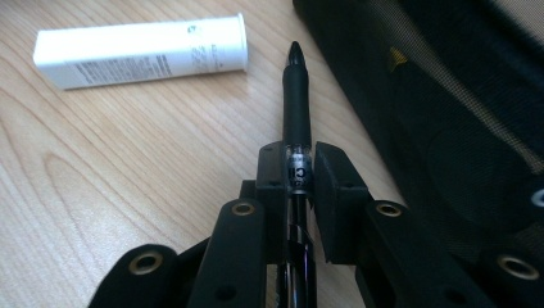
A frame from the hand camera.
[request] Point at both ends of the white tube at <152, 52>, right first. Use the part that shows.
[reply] <246, 41> and <34, 65>
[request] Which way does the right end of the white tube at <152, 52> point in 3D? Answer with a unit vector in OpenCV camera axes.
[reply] (0.99, -0.14, 0.09)
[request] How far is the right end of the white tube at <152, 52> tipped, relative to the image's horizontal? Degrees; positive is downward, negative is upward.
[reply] -6
